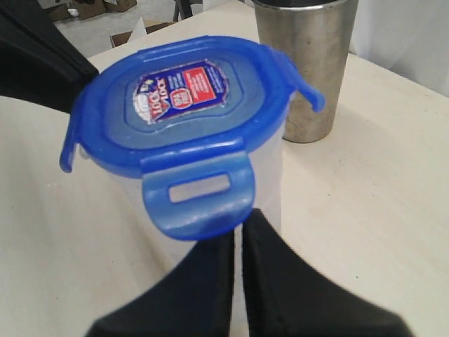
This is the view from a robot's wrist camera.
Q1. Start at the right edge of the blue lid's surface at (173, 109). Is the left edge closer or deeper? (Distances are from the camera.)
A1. Deeper.

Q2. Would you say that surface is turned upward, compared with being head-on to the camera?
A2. Yes.

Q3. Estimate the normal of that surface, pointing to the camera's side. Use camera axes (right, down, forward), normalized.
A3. [-0.15, -0.66, -0.74]

